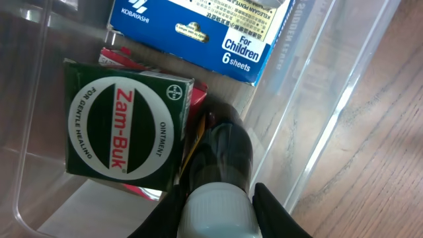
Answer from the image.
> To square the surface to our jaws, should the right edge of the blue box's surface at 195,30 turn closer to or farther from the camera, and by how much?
Turn it closer to the camera by 4 degrees.
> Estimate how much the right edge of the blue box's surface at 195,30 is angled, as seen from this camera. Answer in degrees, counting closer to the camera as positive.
0
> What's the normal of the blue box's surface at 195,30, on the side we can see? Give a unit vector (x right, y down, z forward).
(0.07, 0.26, -0.96)
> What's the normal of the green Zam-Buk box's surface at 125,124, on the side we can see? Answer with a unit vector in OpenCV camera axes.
(-0.02, 0.23, -0.97)
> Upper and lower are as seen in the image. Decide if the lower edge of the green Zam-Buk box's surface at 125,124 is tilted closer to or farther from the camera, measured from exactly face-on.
Farther from the camera.
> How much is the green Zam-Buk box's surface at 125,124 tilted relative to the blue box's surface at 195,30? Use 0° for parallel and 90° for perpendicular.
6 degrees.
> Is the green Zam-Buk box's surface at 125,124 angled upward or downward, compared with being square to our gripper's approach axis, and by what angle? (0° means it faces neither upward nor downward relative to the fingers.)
Upward by 13 degrees.
